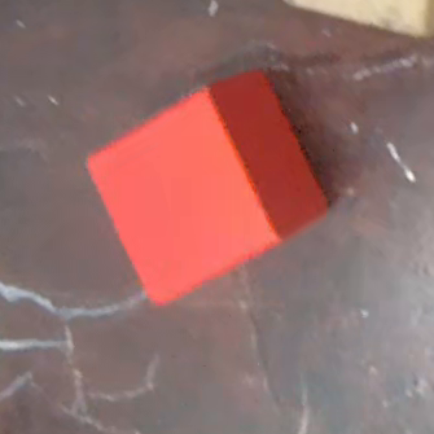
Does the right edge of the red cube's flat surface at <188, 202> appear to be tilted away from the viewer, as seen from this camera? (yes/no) no
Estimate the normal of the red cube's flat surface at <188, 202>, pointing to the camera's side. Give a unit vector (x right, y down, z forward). x=-0.63, y=0.30, z=-0.72
